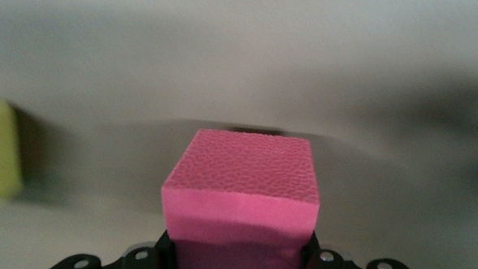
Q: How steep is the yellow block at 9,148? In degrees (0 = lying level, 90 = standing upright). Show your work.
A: Ends: upper 7,100; lower 11,197
Axis, lower to upper (right, down, forward): (0.10, -0.96, -0.25)
Up: (-0.07, 0.37, -0.92)
Result: 8°
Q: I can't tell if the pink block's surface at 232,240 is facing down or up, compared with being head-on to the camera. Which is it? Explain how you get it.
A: Normal (right, down, forward): (-0.11, 0.40, -0.91)
Result: down
